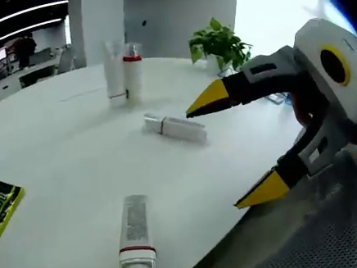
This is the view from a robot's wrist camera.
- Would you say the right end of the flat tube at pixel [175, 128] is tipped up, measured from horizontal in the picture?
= no
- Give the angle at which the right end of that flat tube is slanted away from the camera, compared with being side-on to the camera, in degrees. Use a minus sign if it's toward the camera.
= -7
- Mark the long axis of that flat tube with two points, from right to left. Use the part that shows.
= [207, 135] and [143, 123]
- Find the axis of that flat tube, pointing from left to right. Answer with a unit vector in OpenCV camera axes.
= [0.98, 0.19, -0.09]
